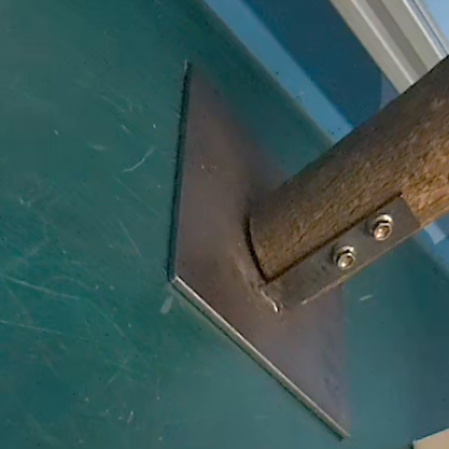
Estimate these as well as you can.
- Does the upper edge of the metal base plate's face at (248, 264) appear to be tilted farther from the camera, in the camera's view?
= yes
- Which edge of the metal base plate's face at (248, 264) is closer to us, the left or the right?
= left
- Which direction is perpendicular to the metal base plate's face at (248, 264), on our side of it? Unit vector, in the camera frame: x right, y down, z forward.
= (0.75, -0.46, -0.47)
